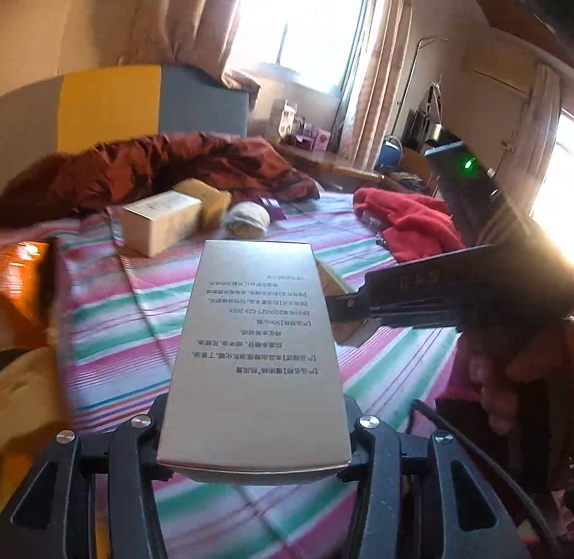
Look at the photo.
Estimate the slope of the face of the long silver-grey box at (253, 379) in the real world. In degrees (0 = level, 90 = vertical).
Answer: 11°.
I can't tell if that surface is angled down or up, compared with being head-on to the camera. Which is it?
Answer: Up.
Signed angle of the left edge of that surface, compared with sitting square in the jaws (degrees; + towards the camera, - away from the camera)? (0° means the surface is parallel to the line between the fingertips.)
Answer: 1
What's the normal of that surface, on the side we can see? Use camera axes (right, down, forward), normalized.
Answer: x=0.12, y=-0.72, z=-0.68
